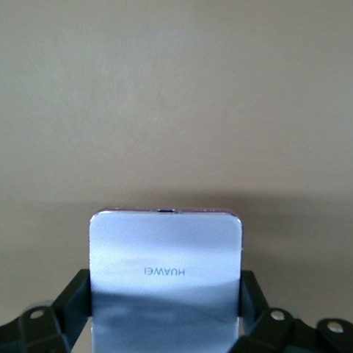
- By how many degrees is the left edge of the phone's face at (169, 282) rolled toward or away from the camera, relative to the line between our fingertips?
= Away from the camera by 1 deg.
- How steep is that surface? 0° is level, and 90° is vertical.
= 3 deg.
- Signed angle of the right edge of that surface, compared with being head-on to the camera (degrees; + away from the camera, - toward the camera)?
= -4
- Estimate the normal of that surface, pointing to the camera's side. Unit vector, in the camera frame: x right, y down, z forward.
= x=-0.04, y=0.04, z=-1.00
